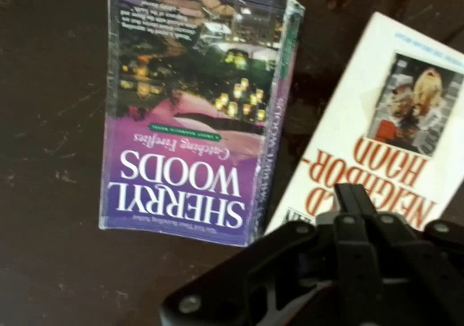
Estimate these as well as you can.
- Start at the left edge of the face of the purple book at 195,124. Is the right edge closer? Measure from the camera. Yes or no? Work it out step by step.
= Normal (right, down, forward): x=-0.23, y=0.23, z=-0.95
Result: yes
